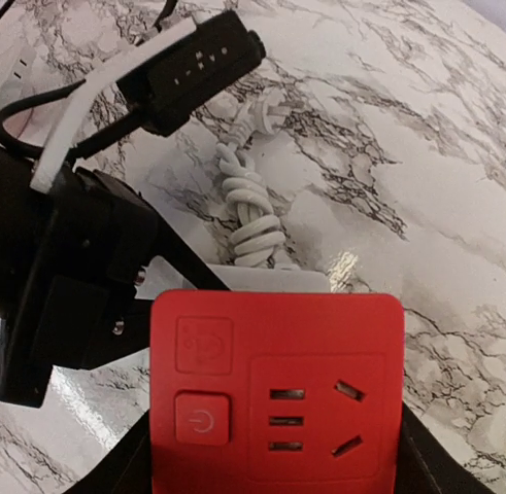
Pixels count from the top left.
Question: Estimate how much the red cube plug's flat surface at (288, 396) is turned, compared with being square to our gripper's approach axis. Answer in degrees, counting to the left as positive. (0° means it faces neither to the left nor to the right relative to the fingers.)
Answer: 0

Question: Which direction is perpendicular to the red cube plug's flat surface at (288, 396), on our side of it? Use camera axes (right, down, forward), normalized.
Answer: [-0.02, -0.17, -0.98]

